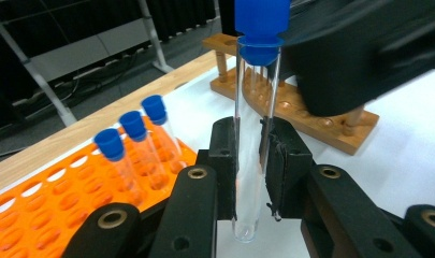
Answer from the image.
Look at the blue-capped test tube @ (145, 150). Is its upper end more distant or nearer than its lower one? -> nearer
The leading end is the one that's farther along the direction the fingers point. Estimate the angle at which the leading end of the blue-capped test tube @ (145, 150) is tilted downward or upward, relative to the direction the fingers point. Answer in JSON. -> {"direction": "down", "degrees": 67}
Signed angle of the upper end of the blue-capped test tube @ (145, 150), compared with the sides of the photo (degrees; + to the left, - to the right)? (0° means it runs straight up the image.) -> 23
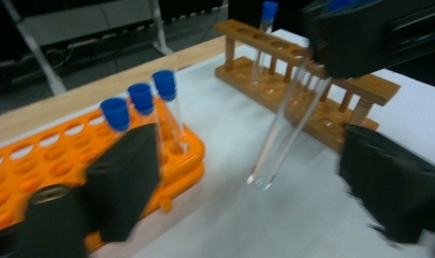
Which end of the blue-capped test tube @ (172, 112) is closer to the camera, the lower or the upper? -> upper
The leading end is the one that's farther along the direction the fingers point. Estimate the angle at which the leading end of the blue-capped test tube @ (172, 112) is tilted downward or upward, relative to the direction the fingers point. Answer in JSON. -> {"direction": "down", "degrees": 63}
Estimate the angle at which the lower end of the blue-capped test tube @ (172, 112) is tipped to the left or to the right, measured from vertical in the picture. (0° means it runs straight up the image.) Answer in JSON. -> {"direction": "right", "degrees": 11}
